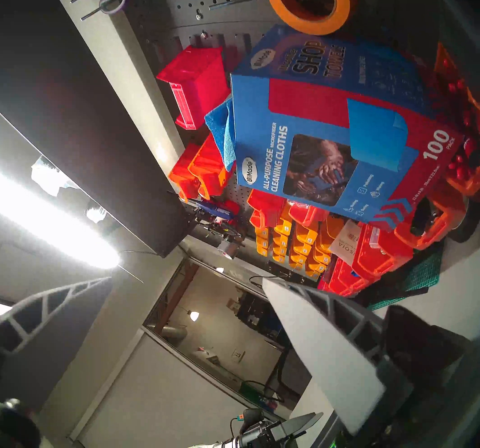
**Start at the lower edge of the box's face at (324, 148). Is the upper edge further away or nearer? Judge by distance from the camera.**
Nearer

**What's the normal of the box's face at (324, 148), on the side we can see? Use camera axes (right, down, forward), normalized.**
x=-0.40, y=0.79, z=-0.46

